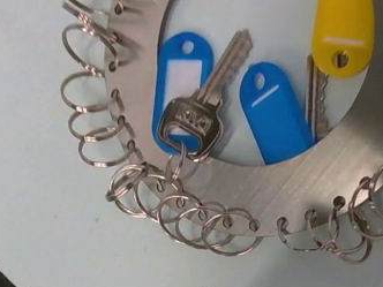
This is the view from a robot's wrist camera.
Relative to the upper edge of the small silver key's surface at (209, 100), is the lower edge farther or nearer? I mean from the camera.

Nearer

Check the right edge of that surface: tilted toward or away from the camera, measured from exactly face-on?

Toward the camera

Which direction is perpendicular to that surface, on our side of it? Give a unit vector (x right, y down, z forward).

x=-0.39, y=-0.27, z=-0.88

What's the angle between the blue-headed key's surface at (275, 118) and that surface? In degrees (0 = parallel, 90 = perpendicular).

17°

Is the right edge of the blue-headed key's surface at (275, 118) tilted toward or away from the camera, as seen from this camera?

Toward the camera

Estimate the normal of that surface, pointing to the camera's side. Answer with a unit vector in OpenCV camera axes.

x=-0.50, y=0.00, z=-0.86

